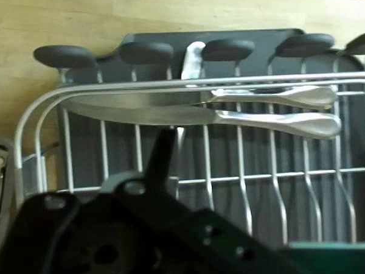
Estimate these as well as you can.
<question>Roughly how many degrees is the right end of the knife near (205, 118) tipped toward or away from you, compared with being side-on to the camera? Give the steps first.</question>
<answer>Ends: right (341, 124); left (68, 112)
Axis, left to right (right, down, forward): x=1.00, y=0.05, z=0.00
Result: away by 3°</answer>
